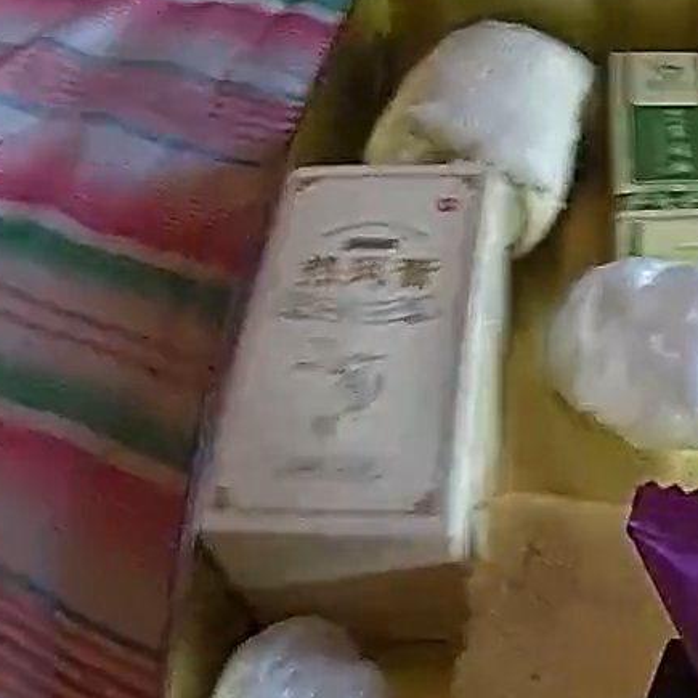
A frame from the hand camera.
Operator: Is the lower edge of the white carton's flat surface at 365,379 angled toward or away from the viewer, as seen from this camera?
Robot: toward
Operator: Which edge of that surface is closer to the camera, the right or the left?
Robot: right
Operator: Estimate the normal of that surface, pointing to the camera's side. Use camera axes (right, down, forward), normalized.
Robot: (-0.18, -0.61, -0.77)
